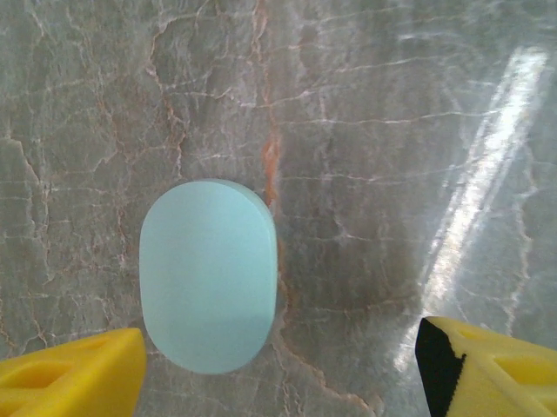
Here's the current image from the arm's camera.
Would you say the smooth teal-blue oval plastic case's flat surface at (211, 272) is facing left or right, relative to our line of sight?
left
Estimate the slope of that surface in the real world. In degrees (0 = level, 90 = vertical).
1 deg
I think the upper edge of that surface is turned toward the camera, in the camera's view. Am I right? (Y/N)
Y
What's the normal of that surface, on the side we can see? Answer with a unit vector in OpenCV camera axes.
[-0.08, 0.11, -0.99]
